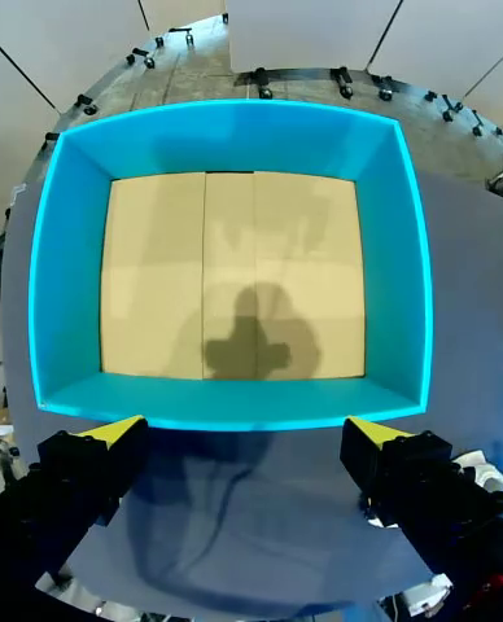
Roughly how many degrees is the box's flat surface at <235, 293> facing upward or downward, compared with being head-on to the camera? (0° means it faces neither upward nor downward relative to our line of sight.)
up by 5°
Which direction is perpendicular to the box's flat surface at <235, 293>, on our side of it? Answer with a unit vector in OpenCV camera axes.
[0.03, -0.02, -1.00]
